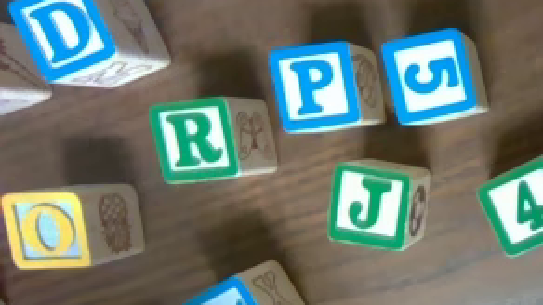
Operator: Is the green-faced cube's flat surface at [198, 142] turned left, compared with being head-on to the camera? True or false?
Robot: True
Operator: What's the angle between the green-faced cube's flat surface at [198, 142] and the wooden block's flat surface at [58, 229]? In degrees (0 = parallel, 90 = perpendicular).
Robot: 1 degree
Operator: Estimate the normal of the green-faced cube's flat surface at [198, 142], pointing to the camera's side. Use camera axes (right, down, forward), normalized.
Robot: (-0.45, 0.06, -0.89)
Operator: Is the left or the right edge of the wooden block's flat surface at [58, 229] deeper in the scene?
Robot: Left
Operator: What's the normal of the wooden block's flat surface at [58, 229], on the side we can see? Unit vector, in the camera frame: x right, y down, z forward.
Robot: (-0.46, 0.04, -0.89)
